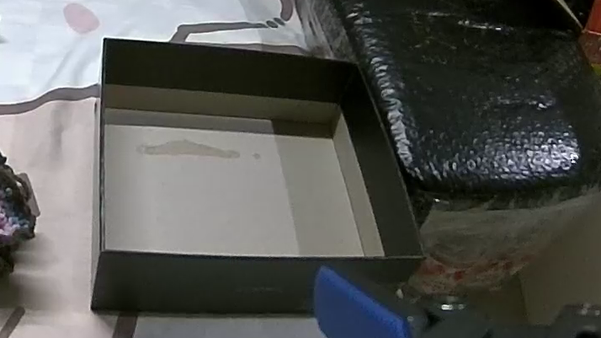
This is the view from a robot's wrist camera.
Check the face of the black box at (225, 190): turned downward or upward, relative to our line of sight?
Upward
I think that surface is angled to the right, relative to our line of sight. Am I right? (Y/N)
Y
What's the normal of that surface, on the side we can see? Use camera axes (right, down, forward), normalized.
x=0.32, y=-0.60, z=-0.73
